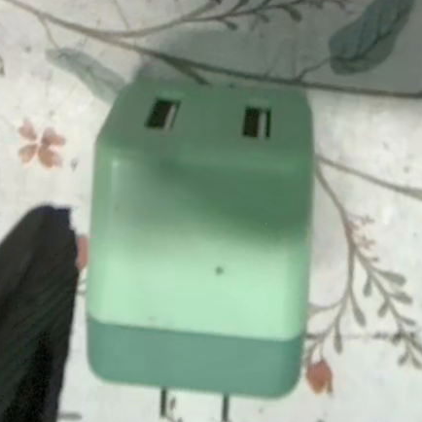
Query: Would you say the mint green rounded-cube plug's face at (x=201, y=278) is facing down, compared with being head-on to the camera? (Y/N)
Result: Y
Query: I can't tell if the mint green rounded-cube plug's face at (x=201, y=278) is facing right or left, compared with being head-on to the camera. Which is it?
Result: Left.
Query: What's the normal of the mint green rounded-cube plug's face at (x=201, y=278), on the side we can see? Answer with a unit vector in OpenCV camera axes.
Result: [-0.12, 0.58, -0.81]
